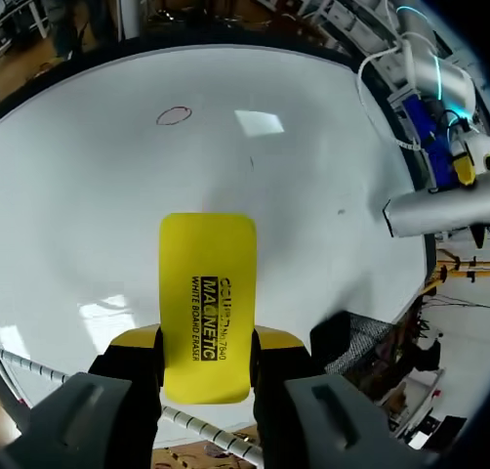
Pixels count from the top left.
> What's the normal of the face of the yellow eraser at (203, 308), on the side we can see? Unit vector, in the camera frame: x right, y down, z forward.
[0.22, -0.23, -0.95]
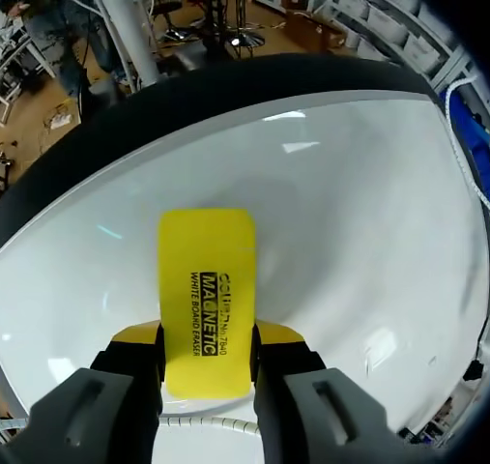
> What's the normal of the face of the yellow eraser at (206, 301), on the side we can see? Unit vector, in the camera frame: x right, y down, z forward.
[0.18, -0.12, -0.98]
